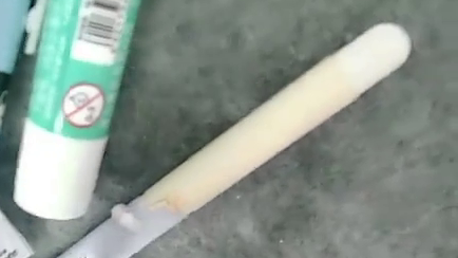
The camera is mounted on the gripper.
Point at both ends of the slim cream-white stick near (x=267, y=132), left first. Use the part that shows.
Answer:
(x=153, y=215) and (x=405, y=31)
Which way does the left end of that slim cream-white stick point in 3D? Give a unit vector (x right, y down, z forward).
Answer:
[-0.80, 0.60, 0.06]
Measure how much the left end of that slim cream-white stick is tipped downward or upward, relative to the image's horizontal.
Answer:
36° down.
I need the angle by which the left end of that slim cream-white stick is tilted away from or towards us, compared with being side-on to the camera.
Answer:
0°.
